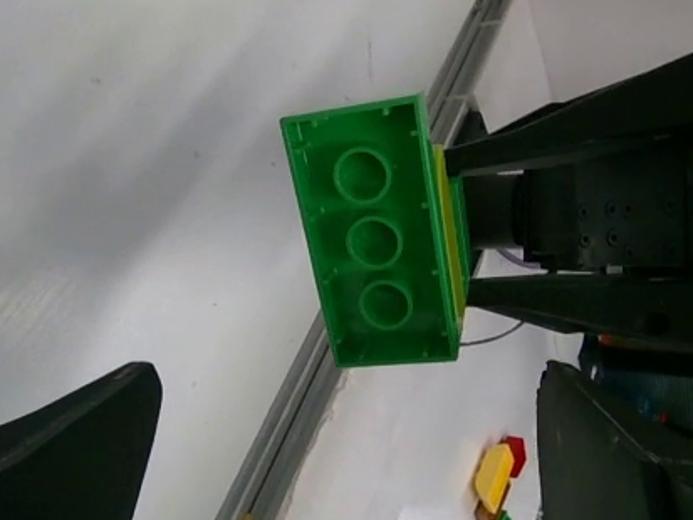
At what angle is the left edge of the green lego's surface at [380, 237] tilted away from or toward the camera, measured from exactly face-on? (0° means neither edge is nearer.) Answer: away from the camera by 7°
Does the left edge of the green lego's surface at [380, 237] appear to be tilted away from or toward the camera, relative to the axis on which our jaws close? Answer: away from the camera
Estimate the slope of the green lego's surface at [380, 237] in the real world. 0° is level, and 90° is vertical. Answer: 67°
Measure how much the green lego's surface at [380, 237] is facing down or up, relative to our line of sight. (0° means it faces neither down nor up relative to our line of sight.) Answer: down by 18°
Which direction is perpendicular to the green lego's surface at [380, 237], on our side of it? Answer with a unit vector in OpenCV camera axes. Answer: [-0.17, 0.34, -0.92]
